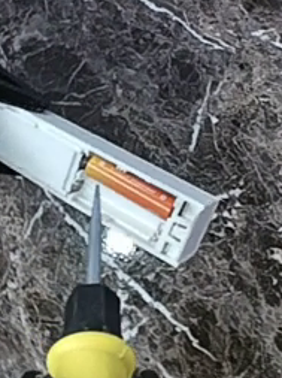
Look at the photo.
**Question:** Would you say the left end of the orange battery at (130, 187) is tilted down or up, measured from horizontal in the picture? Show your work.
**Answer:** Ends: left (86, 163); right (173, 210)
Result: Up.

